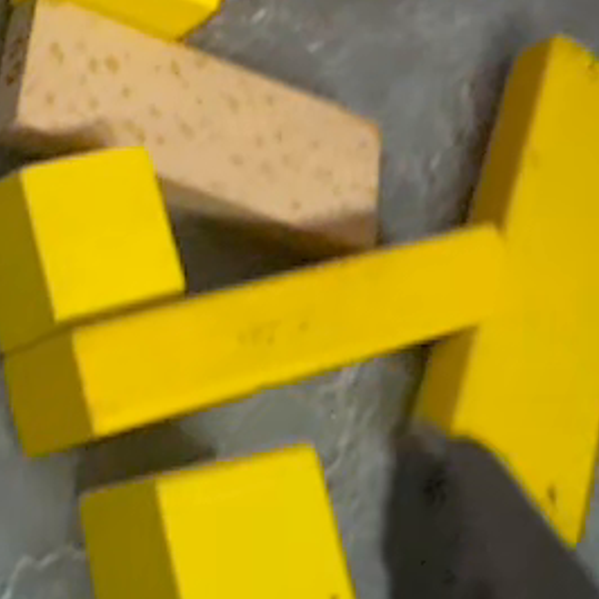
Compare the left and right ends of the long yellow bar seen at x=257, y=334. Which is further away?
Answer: right
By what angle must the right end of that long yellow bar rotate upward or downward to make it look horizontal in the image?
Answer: turn it down by 17 degrees
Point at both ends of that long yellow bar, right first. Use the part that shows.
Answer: x=509, y=258 and x=10, y=408
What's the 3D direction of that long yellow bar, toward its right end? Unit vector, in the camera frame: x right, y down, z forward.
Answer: x=0.79, y=-0.24, z=0.56
